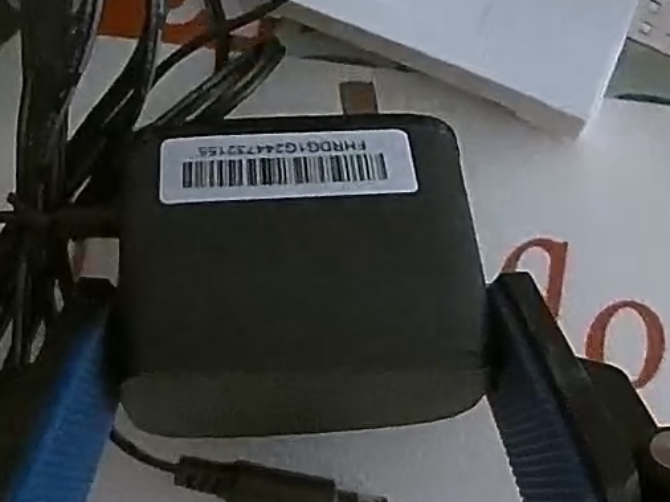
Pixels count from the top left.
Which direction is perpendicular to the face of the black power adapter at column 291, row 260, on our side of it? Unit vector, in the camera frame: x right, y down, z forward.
[0.02, -0.36, -0.93]

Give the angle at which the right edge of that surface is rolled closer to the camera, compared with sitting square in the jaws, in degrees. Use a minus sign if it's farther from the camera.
1

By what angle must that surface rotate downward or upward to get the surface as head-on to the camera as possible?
turn it downward by 21 degrees

